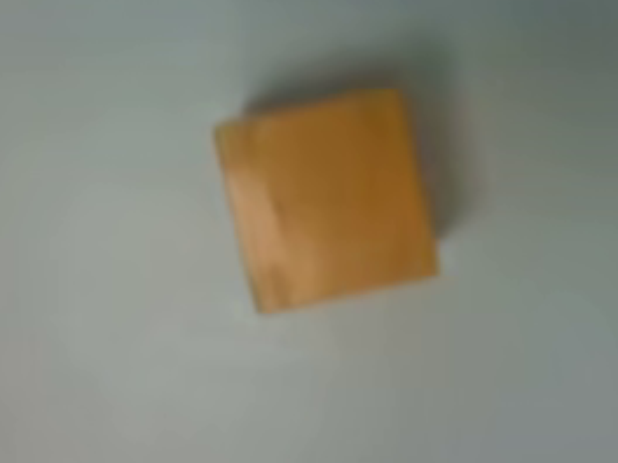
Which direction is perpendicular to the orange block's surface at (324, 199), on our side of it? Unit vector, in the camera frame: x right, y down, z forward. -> [-0.08, 0.16, -0.98]
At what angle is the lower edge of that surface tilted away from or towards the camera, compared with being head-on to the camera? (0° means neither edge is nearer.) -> 8° away.
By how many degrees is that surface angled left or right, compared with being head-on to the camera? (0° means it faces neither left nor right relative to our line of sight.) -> 4° left.
